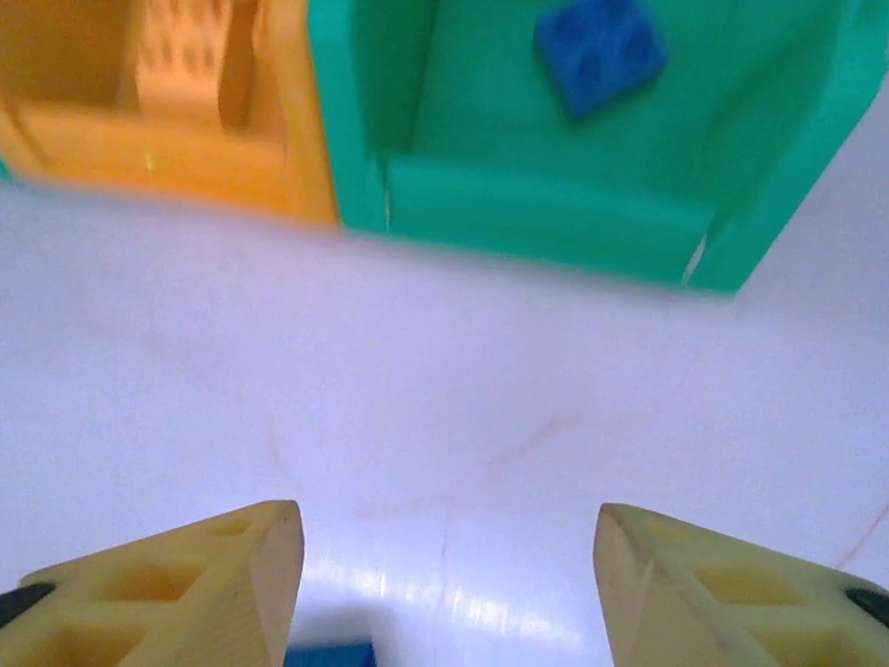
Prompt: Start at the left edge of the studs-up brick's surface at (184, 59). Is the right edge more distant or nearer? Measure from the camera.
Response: nearer

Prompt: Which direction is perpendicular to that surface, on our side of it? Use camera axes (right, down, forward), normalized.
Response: x=-0.13, y=0.04, z=-0.99

